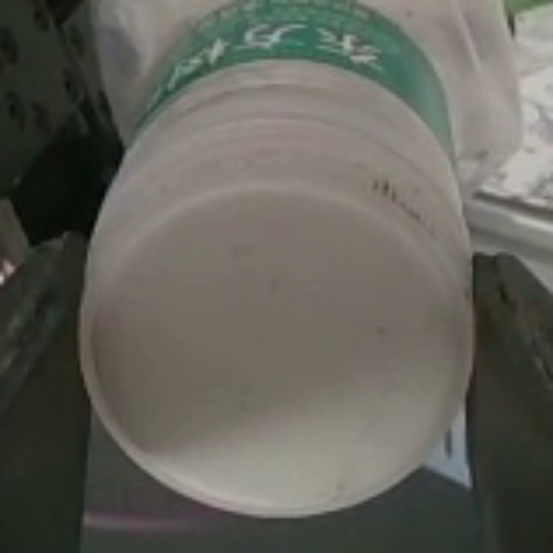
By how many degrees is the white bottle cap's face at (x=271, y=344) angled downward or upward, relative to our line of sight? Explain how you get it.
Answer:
Normal (right, down, forward): (-0.01, 0.40, -0.91)
Result: 27° downward
